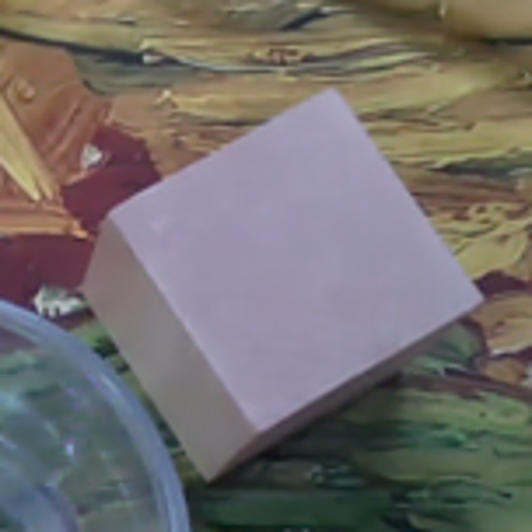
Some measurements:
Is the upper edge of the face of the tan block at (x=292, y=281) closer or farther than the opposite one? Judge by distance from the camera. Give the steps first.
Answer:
Normal (right, down, forward): [0.20, -0.32, -0.92]
Result: farther
